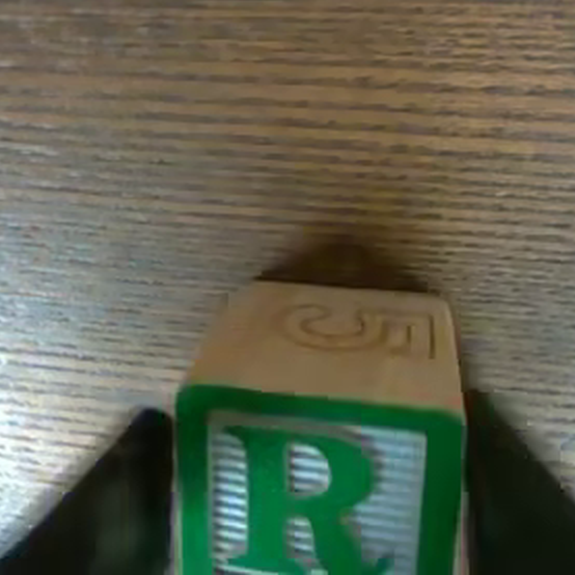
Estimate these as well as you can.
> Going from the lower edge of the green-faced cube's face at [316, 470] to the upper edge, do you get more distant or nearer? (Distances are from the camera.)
Nearer.
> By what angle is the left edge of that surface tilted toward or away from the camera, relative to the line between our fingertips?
8 degrees away.
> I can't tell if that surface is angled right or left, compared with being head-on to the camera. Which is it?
Left.
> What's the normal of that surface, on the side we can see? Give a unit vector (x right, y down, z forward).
[-0.16, 0.33, -0.93]
